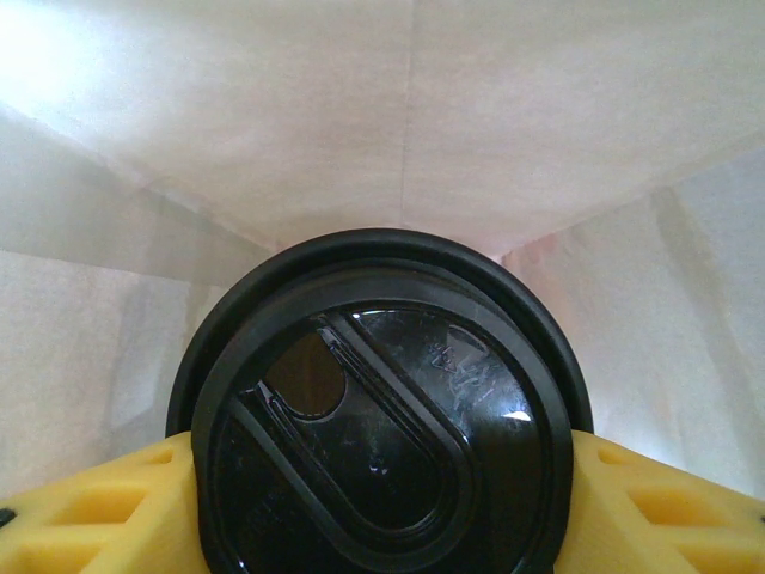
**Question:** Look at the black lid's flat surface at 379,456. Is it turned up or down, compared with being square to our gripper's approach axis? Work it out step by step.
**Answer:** Normal (right, down, forward): x=-0.01, y=-0.03, z=-1.00
Fingers: x=0.00, y=-0.43, z=0.90
Result: up

